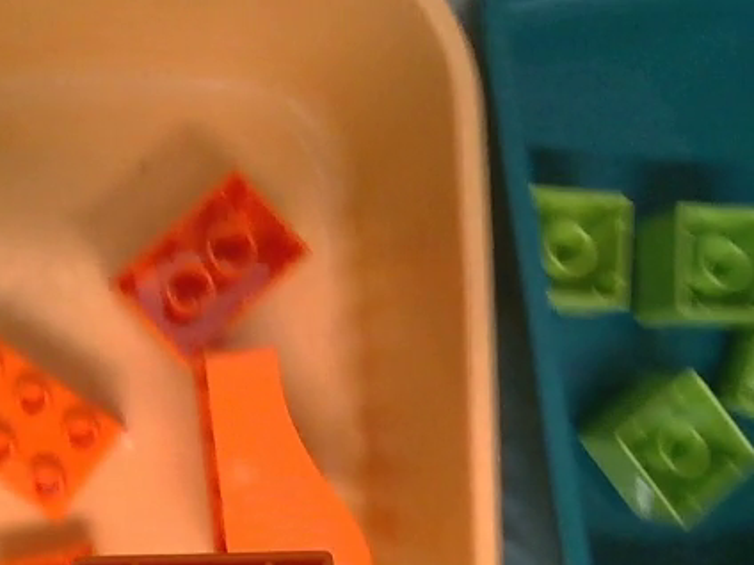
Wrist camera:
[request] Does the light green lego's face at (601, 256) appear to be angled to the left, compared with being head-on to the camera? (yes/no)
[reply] no
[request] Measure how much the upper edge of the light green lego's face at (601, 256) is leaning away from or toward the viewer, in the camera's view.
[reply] 7° away from the viewer
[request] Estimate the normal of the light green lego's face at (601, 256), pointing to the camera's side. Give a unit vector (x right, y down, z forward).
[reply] [0.30, -0.08, -0.95]
